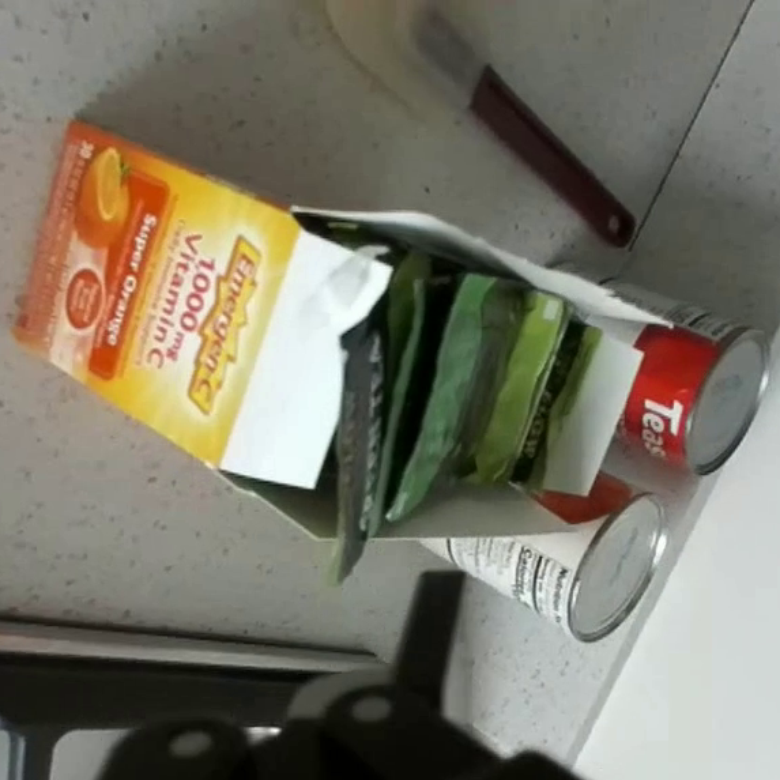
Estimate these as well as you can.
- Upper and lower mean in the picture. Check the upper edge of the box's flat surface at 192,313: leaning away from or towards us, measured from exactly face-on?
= away
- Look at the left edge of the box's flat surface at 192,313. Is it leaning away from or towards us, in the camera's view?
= away
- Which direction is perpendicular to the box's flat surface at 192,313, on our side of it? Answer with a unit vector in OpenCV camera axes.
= (-0.64, -0.11, -0.76)
